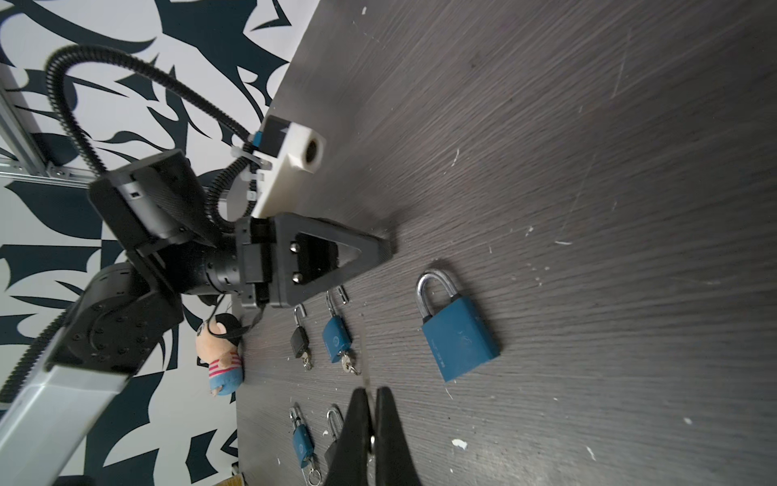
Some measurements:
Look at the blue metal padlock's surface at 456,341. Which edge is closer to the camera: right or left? right
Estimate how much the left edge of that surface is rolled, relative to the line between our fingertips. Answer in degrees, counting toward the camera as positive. -52
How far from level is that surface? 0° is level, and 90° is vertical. 1 deg
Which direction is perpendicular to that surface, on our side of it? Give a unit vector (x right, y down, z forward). [-0.75, -0.04, -0.67]
